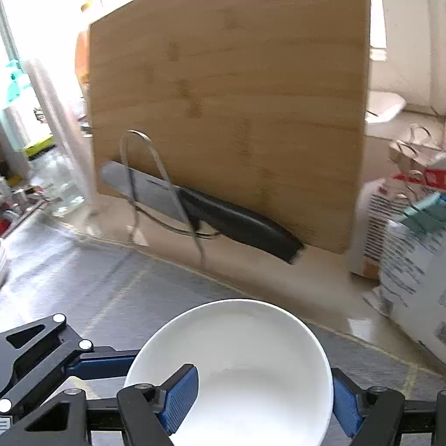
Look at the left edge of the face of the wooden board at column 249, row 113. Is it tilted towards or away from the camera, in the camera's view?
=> Away
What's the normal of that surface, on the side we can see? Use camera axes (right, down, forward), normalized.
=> (-0.64, 0.29, -0.72)
